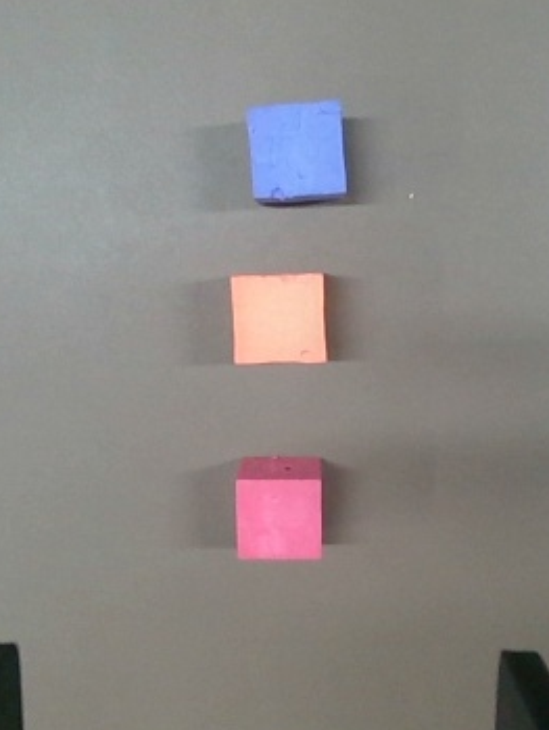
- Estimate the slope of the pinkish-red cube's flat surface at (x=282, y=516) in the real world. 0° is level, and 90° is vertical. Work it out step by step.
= Normal (right, down, forward): [-0.03, 0.13, -0.99]
Up: [-0.04, 0.13, -0.99]
Result: 0°
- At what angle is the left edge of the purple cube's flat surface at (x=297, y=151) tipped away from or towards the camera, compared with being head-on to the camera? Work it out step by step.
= Normal (right, down, forward): [-0.04, 0.15, -0.99]
Result: away from the camera by 1°
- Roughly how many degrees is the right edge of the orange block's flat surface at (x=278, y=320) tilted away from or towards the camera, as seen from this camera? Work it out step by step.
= Normal (right, down, forward): [-0.04, 0.12, -0.99]
Result: towards the camera by 2°
